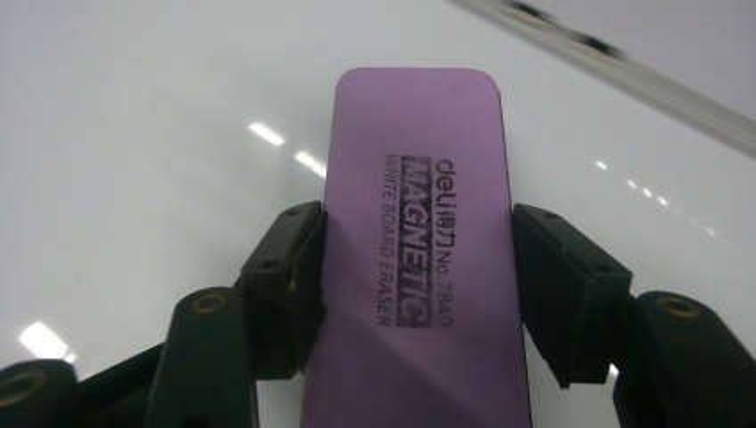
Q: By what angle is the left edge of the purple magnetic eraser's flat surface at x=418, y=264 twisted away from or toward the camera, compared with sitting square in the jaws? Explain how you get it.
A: Normal (right, down, forward): (-0.04, -0.36, -0.93)
Line between the fingertips: (1.00, 0.01, 0.01)
Result: away by 3°
